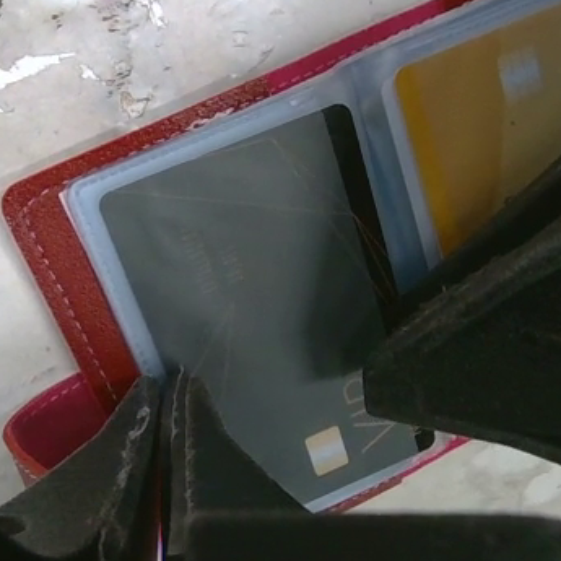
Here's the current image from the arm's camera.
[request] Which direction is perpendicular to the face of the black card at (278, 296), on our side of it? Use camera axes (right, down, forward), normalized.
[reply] (0.30, 0.19, -0.93)
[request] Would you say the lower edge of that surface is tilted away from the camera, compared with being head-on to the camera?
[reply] Yes
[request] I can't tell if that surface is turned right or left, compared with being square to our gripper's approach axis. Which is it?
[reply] Right
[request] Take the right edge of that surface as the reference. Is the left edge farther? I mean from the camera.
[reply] No
